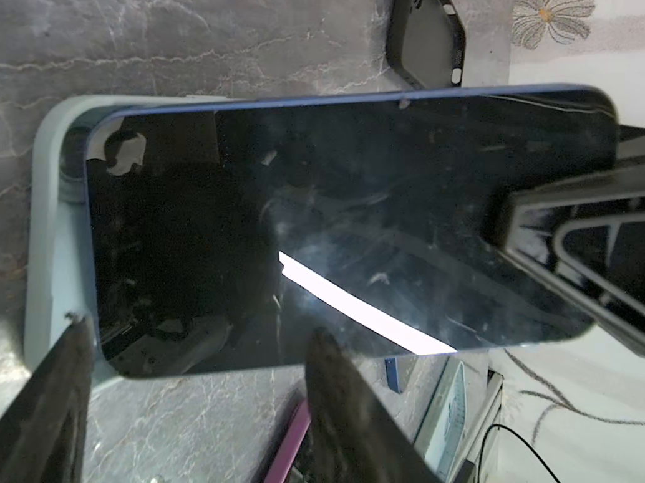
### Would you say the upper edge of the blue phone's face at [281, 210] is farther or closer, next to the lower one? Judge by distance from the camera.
closer

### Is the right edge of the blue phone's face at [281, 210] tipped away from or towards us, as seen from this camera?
away

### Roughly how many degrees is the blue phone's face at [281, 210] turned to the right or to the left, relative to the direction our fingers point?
9° right

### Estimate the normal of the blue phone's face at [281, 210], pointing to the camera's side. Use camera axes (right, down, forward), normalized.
x=0.41, y=0.36, z=-0.84

